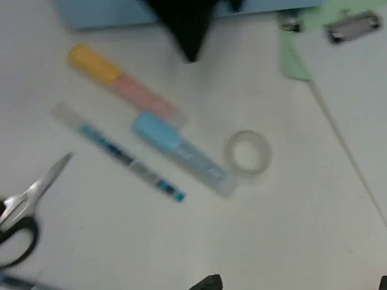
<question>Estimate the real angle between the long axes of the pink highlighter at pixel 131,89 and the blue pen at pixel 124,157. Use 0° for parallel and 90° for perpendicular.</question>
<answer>10 degrees</answer>
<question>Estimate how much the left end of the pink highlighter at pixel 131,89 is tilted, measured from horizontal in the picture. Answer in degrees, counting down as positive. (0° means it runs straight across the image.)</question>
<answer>-33</answer>
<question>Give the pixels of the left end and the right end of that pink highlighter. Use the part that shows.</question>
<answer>70,50 and 184,123</answer>
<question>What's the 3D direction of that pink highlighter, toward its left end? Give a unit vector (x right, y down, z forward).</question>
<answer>x=-0.85, y=-0.52, z=-0.06</answer>
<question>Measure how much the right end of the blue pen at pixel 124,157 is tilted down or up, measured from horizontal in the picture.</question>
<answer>down by 37 degrees</answer>
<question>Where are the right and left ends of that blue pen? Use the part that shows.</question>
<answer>182,200 and 55,106</answer>
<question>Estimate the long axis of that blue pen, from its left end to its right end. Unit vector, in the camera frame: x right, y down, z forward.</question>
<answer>x=0.78, y=0.63, z=-0.05</answer>
